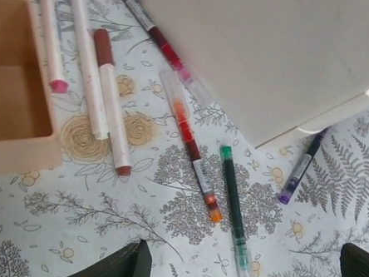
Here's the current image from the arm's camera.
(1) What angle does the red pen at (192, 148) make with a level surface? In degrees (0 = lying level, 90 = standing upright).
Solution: 0°.
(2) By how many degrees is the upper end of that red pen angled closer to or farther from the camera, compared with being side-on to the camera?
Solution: Farther by 7°.
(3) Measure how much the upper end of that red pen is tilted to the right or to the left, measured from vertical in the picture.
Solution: Left by 19°.
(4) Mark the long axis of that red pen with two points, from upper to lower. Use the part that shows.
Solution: (166, 70) and (218, 222)
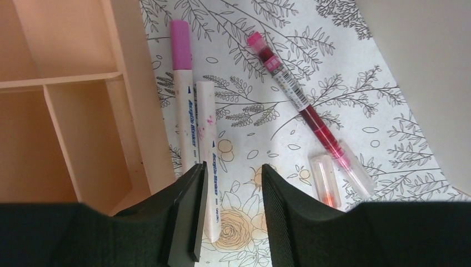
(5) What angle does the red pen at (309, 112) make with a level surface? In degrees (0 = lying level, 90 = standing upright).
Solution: 1°.
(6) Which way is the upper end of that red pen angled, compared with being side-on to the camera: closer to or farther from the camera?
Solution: Closer.
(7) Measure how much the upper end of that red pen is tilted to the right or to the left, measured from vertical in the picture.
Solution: Left by 37°.
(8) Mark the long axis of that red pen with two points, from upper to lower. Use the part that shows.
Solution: (250, 36) and (371, 195)
